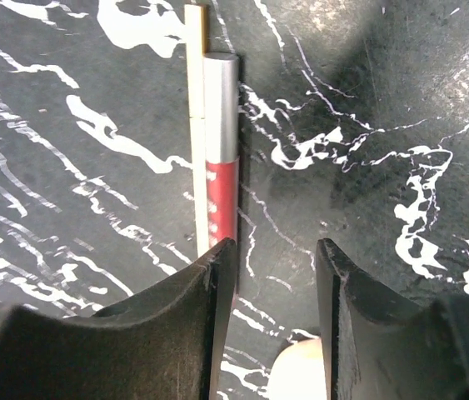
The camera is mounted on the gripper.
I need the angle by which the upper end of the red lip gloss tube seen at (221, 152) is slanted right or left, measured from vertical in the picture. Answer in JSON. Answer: {"direction": "left", "degrees": 2}
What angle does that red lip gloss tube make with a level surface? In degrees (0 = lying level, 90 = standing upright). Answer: 0°
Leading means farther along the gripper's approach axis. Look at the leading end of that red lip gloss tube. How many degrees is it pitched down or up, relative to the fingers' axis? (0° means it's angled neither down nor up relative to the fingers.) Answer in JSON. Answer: {"direction": "up", "degrees": 72}
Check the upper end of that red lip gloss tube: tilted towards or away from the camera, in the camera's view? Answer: towards
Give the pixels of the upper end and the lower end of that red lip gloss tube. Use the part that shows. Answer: (218, 53) and (224, 244)
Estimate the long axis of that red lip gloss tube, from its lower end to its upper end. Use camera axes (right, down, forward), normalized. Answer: (-0.01, -0.85, -0.53)
